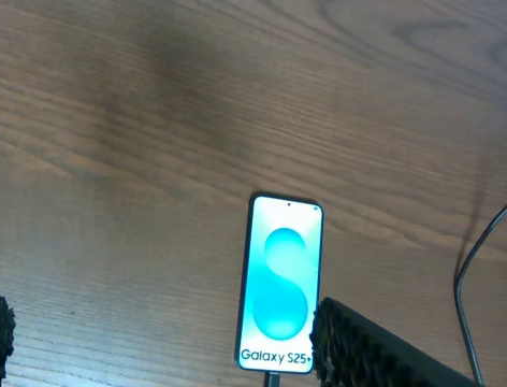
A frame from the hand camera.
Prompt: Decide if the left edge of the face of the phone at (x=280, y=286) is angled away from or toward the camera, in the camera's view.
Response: toward the camera

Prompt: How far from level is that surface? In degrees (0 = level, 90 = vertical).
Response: 2°

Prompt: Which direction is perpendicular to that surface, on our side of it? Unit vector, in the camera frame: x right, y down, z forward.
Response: x=0.40, y=-0.13, z=-0.91

